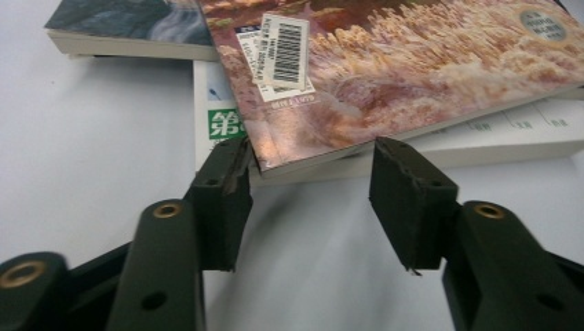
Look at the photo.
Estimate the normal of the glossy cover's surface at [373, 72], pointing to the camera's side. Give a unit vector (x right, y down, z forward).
[0.13, -0.43, -0.90]
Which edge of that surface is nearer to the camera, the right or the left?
The left edge
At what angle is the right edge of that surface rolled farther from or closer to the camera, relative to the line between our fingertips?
Farther from the camera by 7 deg
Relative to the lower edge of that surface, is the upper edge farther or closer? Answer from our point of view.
Farther
